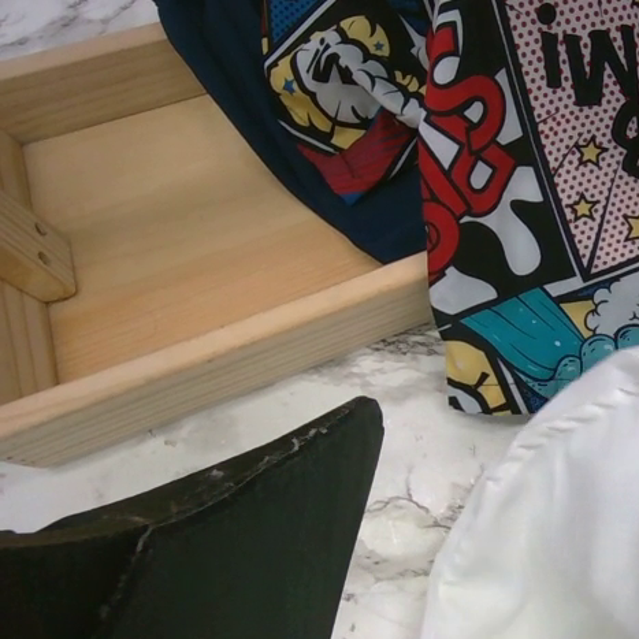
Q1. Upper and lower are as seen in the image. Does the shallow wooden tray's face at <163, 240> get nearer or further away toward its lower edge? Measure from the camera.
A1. Nearer

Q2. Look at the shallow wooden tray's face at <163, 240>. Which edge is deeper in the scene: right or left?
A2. Left

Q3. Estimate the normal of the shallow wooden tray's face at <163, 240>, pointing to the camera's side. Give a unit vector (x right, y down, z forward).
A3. [-0.33, -0.38, -0.86]

